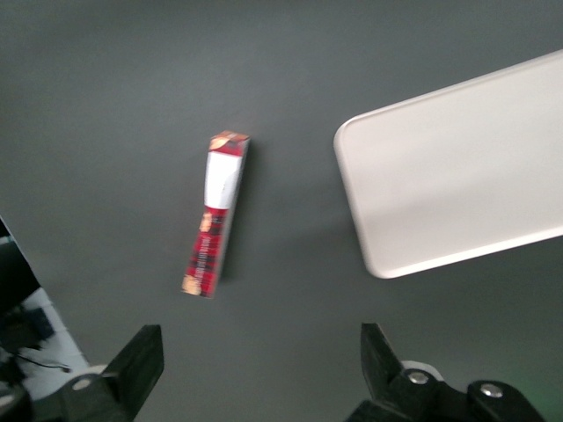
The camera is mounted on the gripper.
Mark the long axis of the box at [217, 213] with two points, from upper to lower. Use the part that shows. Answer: [234, 132] and [199, 295]
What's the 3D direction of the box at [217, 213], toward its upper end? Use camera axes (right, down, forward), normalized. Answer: [0.25, -0.93, -0.27]
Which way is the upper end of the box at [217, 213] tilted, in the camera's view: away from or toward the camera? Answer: toward
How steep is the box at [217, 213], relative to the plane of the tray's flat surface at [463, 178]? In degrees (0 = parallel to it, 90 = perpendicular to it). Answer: 0 degrees
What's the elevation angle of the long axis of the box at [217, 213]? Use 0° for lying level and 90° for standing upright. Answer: 2 degrees
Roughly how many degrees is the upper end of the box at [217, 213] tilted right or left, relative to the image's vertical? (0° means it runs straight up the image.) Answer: right by 12 degrees
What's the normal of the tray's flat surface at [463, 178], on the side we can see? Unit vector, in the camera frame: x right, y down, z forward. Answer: [-0.06, 0.26, -0.96]
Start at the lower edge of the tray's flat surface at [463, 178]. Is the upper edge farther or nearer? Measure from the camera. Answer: nearer
